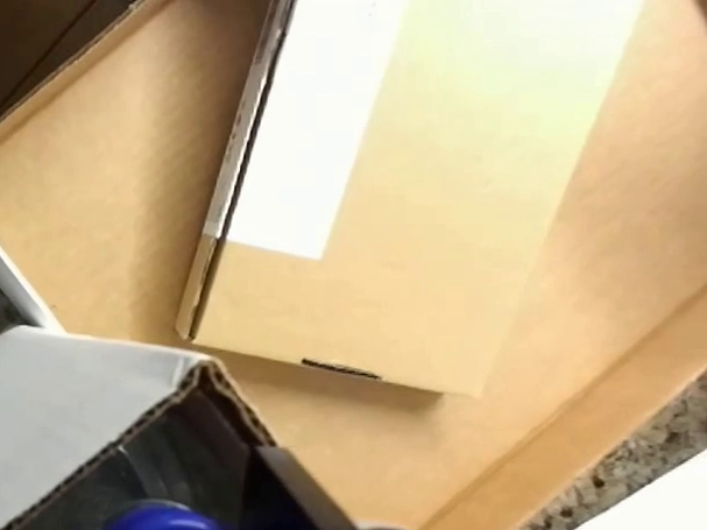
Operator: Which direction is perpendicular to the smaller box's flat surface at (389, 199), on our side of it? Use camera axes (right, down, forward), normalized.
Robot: (0.49, 0.16, -0.86)
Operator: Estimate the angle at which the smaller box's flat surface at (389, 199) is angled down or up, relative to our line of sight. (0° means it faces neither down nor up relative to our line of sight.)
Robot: Down by 7°
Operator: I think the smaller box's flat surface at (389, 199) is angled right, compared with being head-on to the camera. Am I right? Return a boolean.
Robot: True
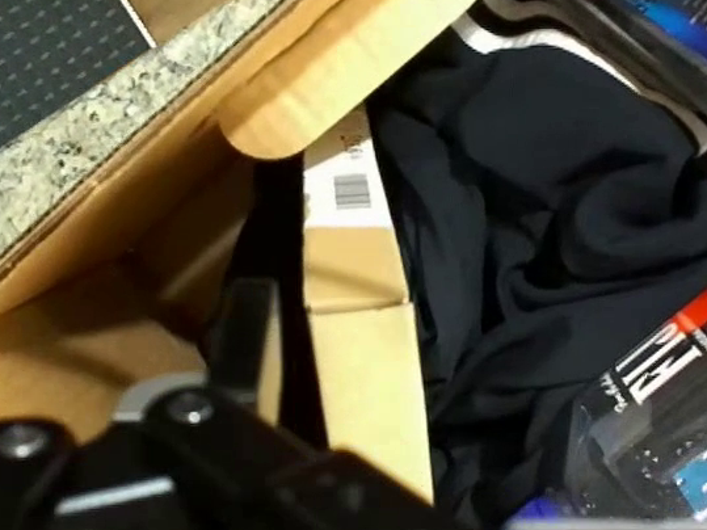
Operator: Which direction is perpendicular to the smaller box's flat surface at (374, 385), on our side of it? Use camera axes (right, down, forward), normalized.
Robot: (0.04, 0.22, -0.98)
